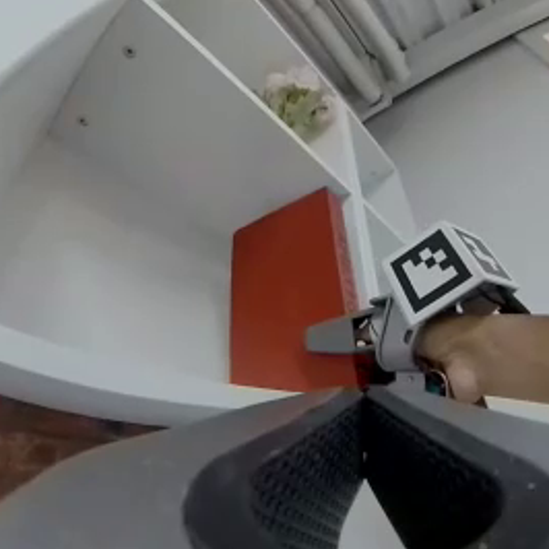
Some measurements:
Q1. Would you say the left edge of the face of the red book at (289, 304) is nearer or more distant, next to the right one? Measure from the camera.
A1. more distant

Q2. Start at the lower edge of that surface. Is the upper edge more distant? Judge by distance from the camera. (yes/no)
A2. yes

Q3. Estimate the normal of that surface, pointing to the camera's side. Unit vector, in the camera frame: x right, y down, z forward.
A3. (-0.63, -0.40, -0.66)

